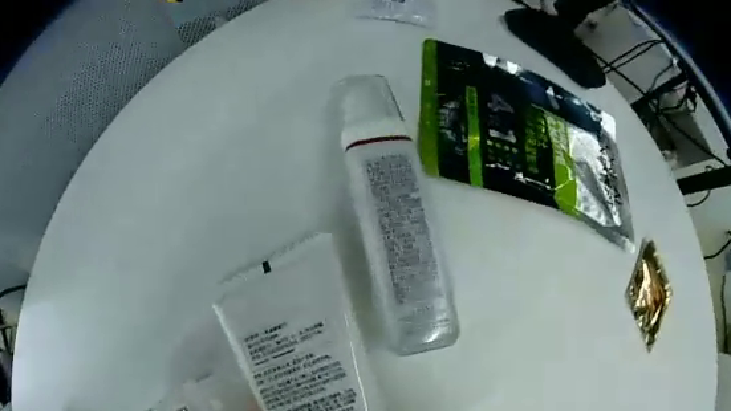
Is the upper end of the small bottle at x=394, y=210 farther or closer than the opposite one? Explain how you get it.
Ends: upper x=356, y=75; lower x=420, y=352
Axis, lower to upper (right, down, forward): [-0.18, -0.91, 0.36]
Result: Farther.
